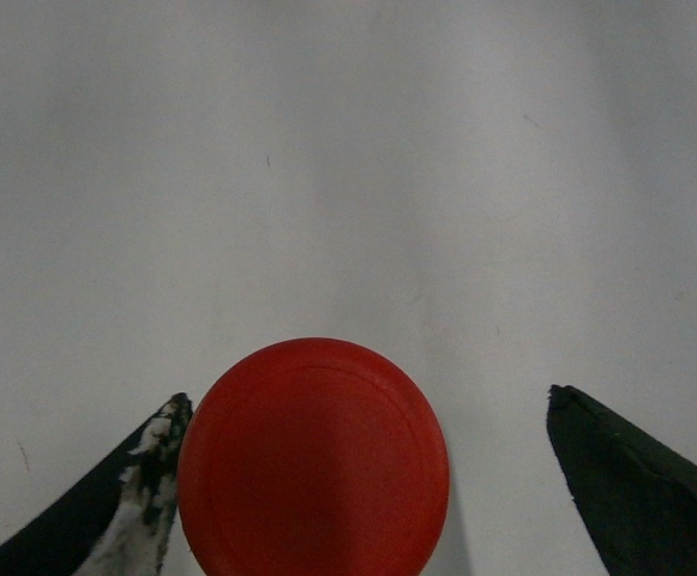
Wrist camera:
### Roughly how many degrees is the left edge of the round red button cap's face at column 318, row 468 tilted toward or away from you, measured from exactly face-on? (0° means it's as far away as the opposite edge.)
Toward by 5 deg

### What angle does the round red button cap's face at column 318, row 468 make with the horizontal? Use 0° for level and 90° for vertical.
5 deg

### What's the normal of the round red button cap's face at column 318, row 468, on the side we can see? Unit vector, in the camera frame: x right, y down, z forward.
[0.14, -0.39, -0.91]

